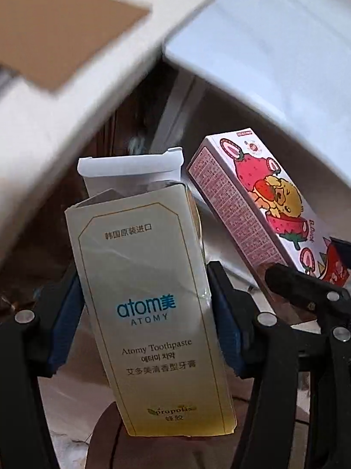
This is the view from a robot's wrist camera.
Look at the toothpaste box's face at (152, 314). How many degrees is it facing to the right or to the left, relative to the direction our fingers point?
left by 11 degrees
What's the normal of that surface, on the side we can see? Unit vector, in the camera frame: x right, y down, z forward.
(-0.04, -0.06, -1.00)
